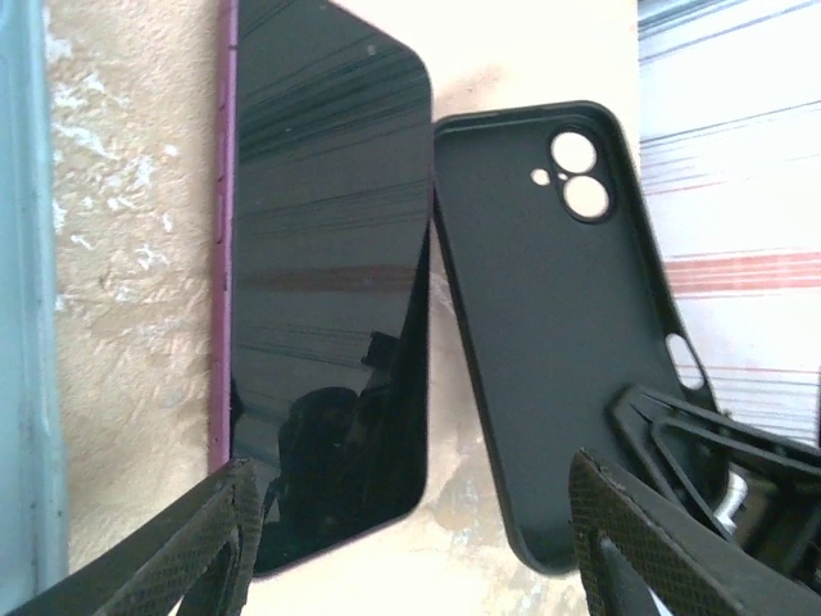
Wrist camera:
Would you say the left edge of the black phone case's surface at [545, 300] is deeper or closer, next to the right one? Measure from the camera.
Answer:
Closer.
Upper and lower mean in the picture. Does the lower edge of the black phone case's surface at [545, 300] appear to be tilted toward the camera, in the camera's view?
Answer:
Yep.
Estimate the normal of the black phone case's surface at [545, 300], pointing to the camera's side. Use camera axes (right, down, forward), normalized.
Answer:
x=0.14, y=-0.22, z=-0.96
